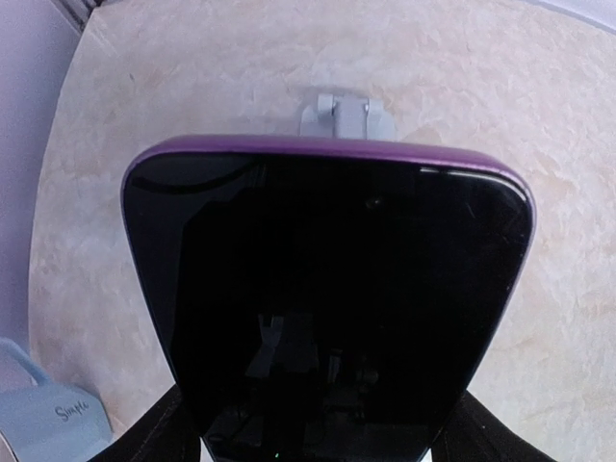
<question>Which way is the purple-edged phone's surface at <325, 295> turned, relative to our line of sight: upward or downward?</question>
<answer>Down</answer>
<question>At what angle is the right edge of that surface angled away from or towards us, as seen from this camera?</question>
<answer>Towards by 3°</answer>
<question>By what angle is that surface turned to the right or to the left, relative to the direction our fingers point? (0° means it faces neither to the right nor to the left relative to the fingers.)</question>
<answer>Left by 5°</answer>
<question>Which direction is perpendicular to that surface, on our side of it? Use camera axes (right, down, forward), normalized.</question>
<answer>(-0.09, 0.41, -0.91)</answer>
